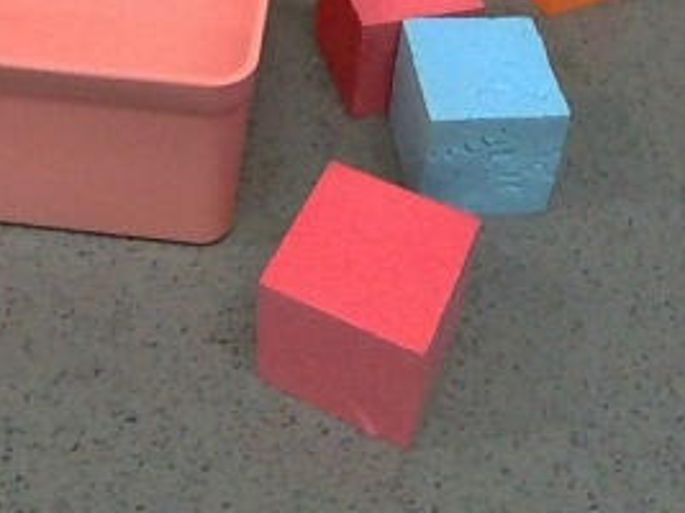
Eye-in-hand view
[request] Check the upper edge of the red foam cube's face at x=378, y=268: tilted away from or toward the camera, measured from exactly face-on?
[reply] away from the camera
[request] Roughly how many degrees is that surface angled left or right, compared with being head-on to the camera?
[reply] 6 degrees right
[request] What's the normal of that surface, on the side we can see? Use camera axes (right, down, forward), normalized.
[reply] [0.06, -0.61, -0.79]
